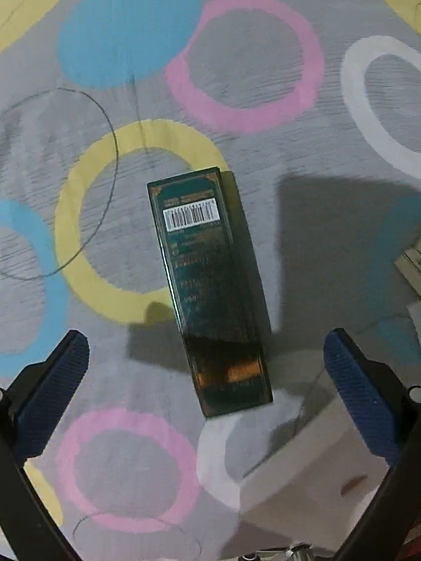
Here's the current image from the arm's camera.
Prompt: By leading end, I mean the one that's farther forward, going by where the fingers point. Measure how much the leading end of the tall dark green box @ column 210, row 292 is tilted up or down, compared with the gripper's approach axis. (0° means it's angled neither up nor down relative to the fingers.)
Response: up by 71 degrees

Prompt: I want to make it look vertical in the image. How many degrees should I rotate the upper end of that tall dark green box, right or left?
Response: turn it right by 13 degrees

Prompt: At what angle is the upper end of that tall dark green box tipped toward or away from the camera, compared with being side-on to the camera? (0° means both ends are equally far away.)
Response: toward by 6 degrees

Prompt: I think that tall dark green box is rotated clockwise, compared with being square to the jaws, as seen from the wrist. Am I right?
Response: no

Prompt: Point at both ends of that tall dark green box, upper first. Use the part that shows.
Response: column 183, row 174 and column 237, row 410

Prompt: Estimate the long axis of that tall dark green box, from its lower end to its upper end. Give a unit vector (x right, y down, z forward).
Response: [-0.22, -0.97, -0.05]

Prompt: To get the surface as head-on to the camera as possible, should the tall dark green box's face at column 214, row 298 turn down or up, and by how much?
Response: turn it up by 6 degrees

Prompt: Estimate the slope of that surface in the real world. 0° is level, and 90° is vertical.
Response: 2 degrees

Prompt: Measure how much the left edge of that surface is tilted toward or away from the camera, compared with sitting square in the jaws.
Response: away by 2 degrees

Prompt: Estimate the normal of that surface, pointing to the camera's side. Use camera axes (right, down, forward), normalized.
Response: [0.00, 0.05, -1.00]

